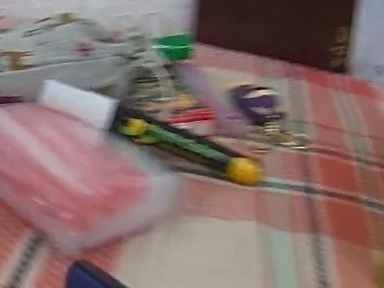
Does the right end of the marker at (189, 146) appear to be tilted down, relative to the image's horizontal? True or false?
True.
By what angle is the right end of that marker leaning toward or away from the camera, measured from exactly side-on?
Away by 12°.
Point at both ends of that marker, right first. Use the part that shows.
(261, 178) and (115, 115)
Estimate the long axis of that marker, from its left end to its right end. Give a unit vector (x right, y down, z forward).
[0.91, 0.37, 0.21]
